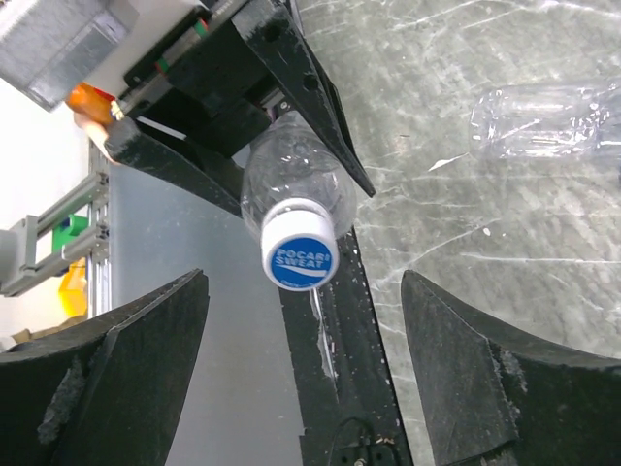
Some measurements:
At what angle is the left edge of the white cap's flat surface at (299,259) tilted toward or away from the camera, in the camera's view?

5° toward the camera

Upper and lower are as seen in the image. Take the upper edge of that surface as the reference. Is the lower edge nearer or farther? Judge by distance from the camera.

farther

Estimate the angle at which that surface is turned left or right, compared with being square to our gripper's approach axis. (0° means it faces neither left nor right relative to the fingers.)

8° right

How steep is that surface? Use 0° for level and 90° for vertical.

56°

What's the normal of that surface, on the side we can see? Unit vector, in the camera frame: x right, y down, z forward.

x=0.10, y=0.46, z=-0.88

